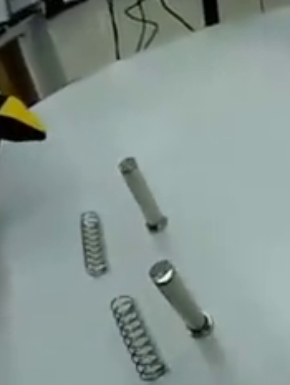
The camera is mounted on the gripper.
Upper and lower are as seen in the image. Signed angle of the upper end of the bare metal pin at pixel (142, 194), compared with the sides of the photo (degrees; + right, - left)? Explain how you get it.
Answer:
Ends: upper (124, 159); lower (161, 230)
Result: -27
